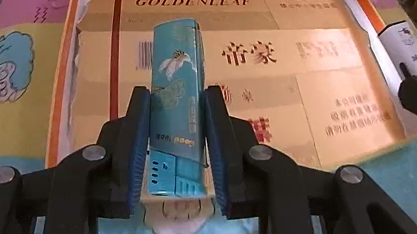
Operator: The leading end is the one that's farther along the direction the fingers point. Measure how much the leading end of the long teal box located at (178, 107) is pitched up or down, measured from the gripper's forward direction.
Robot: 29° up
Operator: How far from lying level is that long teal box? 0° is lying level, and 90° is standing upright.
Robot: 1°
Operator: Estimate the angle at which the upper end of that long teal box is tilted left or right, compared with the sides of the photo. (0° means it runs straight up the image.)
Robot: 0°
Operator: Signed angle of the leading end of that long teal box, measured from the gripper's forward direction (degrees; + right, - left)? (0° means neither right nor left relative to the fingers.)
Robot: 0
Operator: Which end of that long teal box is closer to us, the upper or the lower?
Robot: the lower end
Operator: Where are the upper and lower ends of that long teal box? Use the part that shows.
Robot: (177, 18) and (178, 196)
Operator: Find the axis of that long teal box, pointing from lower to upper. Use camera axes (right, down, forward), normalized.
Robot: x=-0.06, y=-0.89, z=0.45
